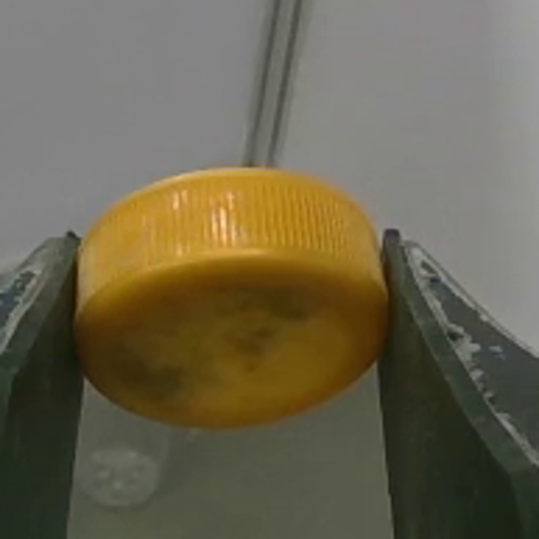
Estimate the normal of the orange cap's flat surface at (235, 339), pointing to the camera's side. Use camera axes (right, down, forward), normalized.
x=0.11, y=0.77, z=-0.63
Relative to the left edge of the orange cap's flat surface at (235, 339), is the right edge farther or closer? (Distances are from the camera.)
Farther
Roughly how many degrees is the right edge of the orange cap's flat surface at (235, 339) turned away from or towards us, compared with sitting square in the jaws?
Away by 6 degrees
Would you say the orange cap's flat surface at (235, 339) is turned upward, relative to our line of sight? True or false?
False
